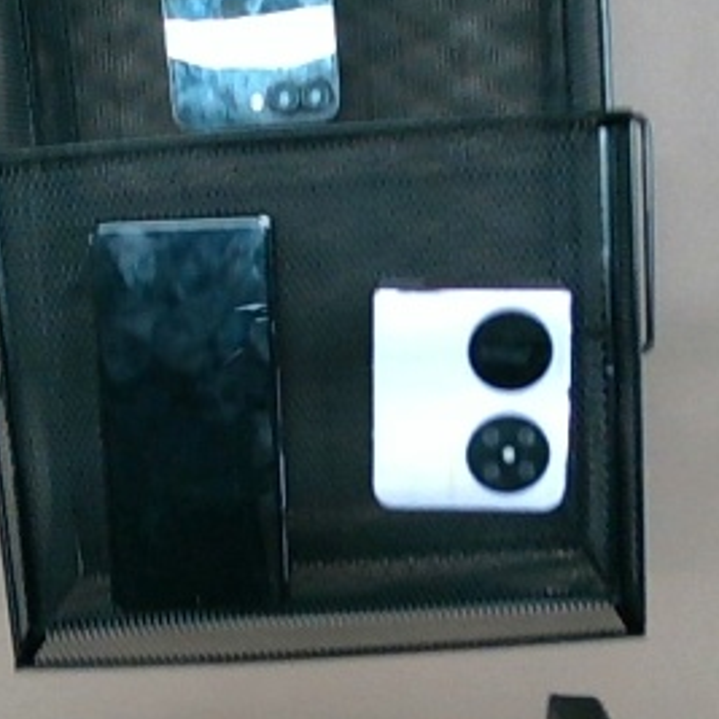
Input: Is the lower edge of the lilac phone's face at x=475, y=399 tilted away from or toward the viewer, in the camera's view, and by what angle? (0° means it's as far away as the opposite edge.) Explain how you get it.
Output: Normal (right, down, forward): [-0.08, 0.15, -0.99]
Result: away by 11 degrees
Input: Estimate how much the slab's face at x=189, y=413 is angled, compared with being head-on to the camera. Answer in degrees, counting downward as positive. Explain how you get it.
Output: Normal (right, down, forward): [0.00, 0.19, -0.98]
Result: 14
